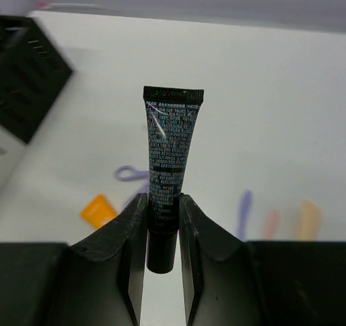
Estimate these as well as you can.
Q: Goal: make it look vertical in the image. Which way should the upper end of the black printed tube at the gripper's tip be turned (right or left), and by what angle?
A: Turn it 5 deg left
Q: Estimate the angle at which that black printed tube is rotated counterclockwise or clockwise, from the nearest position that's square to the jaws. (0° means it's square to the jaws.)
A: 6 deg clockwise
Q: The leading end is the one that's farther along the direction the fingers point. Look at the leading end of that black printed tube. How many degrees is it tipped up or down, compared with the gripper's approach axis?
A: 59 deg up
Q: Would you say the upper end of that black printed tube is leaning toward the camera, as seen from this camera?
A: Yes
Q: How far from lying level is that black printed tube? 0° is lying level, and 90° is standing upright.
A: 41 deg
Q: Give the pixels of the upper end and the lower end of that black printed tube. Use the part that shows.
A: 174,87 and 158,273
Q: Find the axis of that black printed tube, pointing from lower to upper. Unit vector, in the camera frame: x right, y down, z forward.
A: (0.09, -0.95, -0.31)
